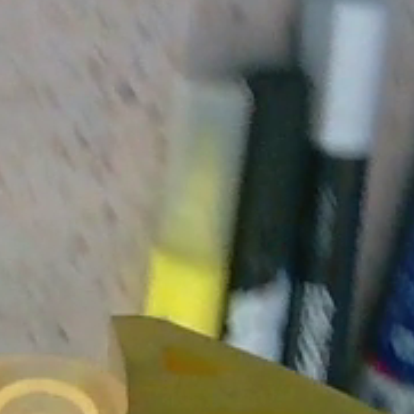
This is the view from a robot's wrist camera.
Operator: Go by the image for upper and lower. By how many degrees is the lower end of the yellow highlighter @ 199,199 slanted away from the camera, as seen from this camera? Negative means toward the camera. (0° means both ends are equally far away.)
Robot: 7
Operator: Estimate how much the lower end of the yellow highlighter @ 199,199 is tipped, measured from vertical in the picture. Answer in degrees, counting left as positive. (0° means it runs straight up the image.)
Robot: 10
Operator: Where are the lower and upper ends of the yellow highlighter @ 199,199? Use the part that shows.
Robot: 176,330 and 220,73
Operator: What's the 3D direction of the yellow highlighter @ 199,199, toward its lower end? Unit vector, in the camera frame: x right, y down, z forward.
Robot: x=-0.18, y=0.98, z=0.13
